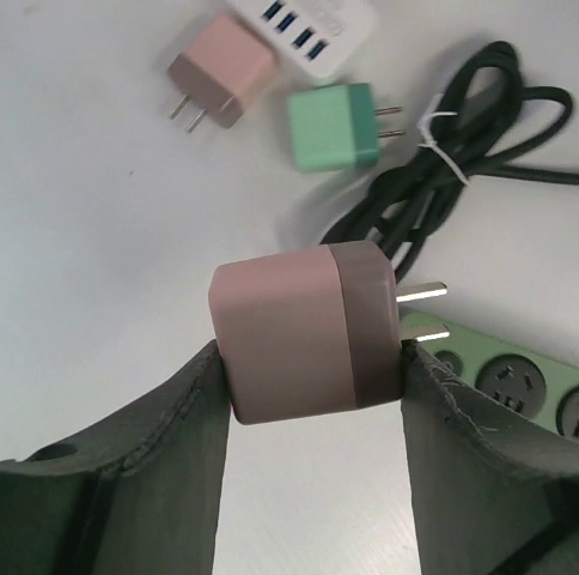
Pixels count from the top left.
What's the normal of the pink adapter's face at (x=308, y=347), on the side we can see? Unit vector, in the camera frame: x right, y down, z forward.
[0.00, 0.31, -0.95]

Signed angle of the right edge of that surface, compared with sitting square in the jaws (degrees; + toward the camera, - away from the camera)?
-3

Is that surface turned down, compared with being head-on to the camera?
Yep.

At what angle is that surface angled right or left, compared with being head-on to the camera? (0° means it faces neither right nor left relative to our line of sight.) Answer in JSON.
{"direction": "right", "degrees": 2}

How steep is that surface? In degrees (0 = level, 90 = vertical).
19 degrees.

